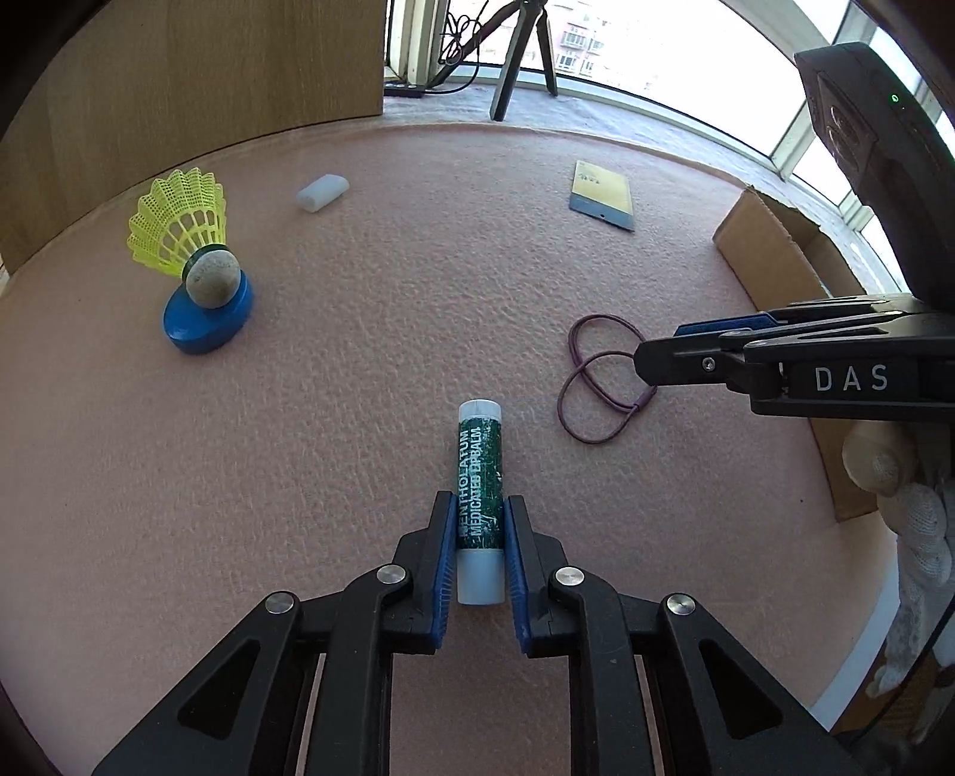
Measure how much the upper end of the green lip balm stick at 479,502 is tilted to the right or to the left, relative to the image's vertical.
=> 0 degrees
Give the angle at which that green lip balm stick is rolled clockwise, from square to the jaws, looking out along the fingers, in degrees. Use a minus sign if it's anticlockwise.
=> -1
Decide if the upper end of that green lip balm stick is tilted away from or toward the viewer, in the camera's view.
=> away from the viewer
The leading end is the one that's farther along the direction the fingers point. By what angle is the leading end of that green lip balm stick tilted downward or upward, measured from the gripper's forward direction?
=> upward by 50 degrees
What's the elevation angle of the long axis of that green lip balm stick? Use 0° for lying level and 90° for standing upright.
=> 1 degree
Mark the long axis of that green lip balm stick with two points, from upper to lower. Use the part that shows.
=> 479,399 and 480,605
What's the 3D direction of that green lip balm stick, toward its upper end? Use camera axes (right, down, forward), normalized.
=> [0.00, -0.89, 0.46]
